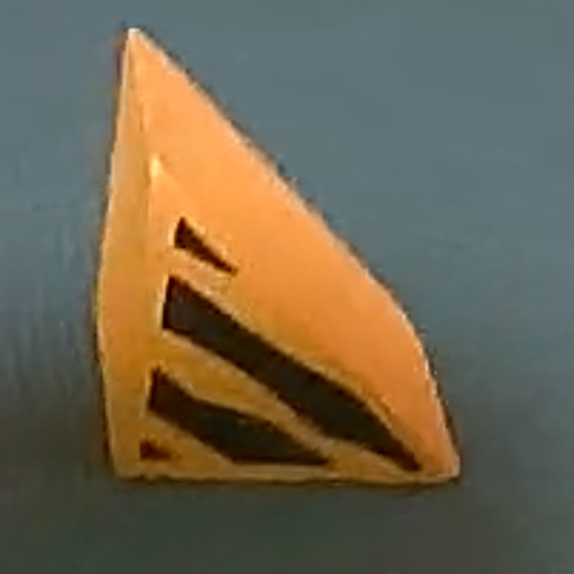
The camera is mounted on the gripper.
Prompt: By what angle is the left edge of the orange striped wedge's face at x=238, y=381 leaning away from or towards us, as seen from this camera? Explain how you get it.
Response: Normal (right, down, forward): (0.18, 0.60, -0.78)
Result: 12° towards

